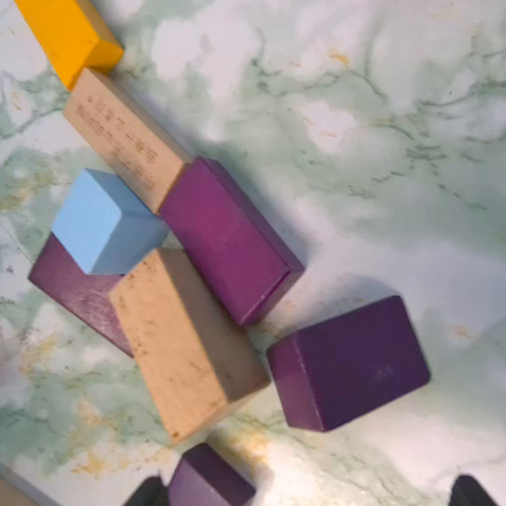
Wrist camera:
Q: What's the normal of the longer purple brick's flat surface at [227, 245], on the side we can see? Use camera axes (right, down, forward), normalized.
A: [-0.48, -0.04, -0.88]
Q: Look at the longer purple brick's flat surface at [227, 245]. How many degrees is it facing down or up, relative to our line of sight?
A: Up by 4 degrees.
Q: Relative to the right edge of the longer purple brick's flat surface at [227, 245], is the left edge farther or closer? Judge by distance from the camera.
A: Farther.
